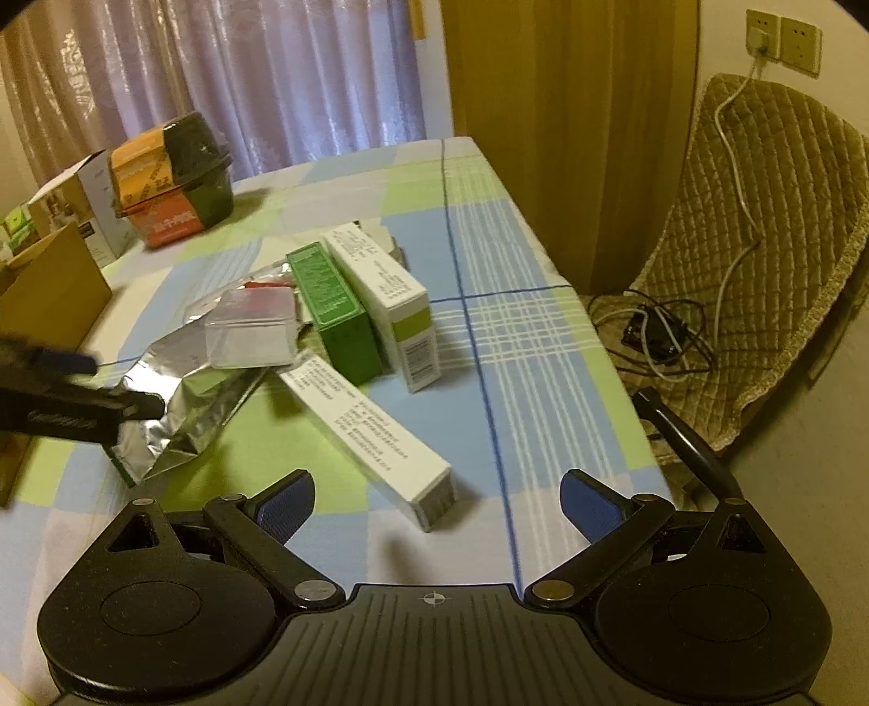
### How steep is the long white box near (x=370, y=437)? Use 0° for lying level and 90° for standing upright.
0°

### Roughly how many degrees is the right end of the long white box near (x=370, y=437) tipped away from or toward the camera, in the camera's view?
36° toward

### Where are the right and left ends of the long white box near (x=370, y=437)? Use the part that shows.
(x=450, y=509) and (x=292, y=361)

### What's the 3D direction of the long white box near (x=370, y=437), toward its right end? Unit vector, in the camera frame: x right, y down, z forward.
(0.70, 0.46, -0.55)

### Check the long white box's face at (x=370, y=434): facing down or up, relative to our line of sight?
up

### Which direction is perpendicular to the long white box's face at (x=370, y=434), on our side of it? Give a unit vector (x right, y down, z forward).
(-0.12, -0.70, -0.71)

